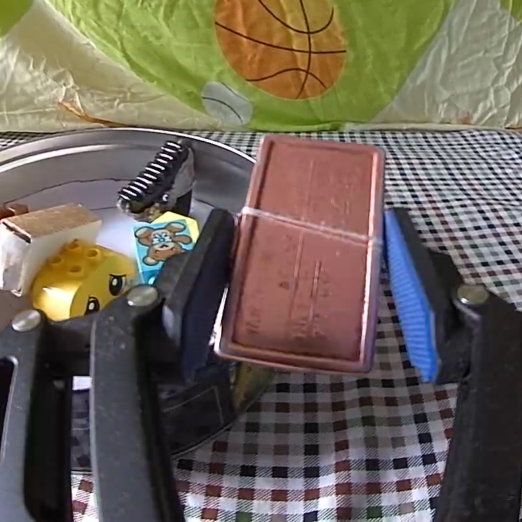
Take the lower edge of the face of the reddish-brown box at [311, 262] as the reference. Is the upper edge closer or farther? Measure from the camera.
farther

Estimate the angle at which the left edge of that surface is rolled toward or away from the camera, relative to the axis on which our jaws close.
4° toward the camera

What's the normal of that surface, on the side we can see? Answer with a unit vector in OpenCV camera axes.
[-0.02, -0.29, -0.96]

